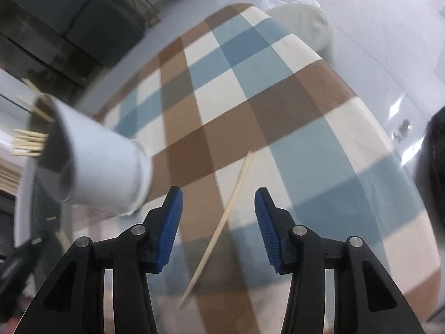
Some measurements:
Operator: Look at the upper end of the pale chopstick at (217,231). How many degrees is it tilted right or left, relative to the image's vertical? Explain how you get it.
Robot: Ends: upper (252,152); lower (179,307)
Result: 25° right
